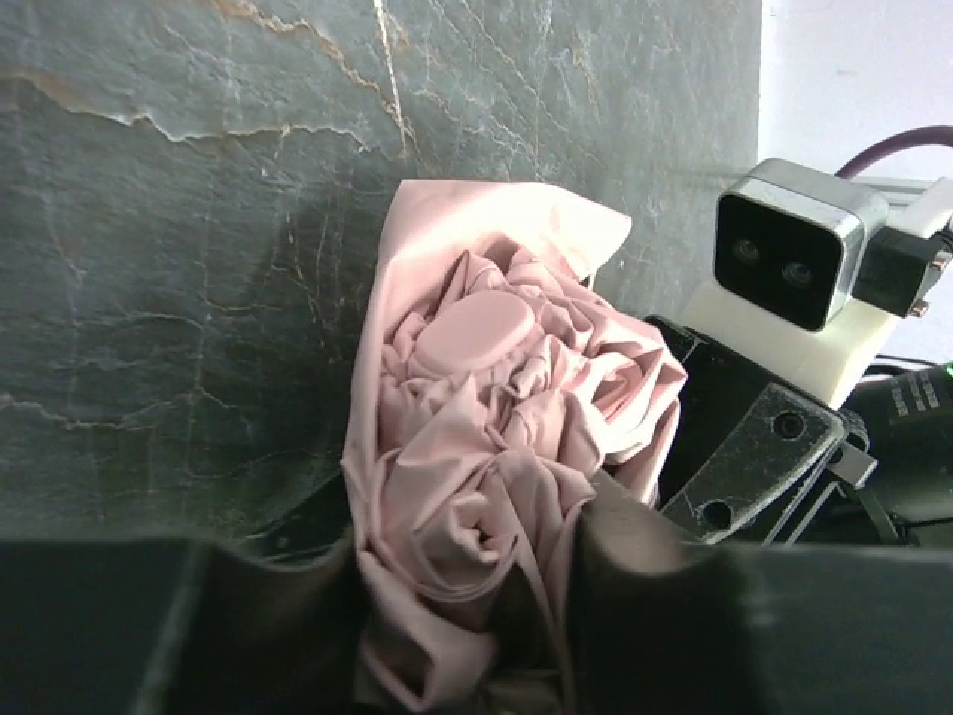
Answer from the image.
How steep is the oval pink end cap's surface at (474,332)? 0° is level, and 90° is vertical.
84 deg.
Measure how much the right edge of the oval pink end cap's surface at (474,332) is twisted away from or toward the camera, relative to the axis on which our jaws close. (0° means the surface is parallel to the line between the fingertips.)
5 deg toward.
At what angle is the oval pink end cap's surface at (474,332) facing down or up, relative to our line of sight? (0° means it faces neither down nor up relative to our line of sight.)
46 deg up.
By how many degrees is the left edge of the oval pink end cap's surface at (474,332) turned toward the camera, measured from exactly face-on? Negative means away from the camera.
-8
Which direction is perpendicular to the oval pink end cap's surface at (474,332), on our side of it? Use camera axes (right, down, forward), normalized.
x=-0.09, y=-0.69, z=-0.72
